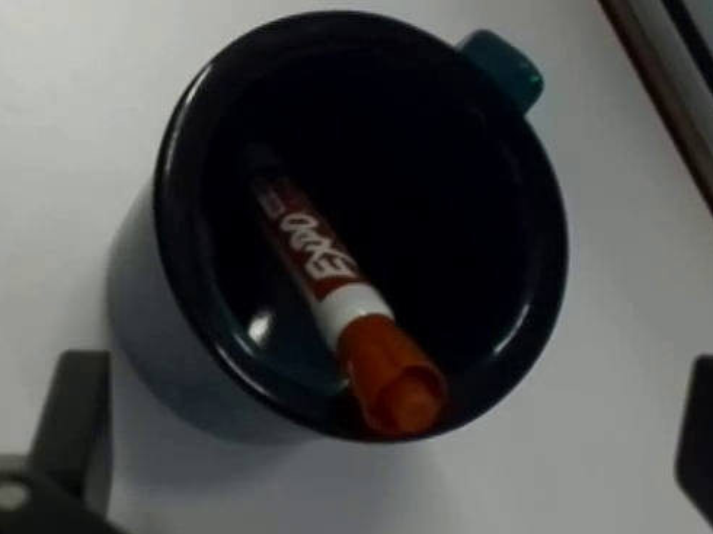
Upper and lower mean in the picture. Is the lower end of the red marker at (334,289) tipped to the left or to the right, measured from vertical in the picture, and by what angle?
32 deg right
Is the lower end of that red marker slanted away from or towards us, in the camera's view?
Towards
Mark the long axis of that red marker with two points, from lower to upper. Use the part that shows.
(423,432) and (248,150)
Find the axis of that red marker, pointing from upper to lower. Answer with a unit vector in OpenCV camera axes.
x=0.37, y=0.56, z=-0.75
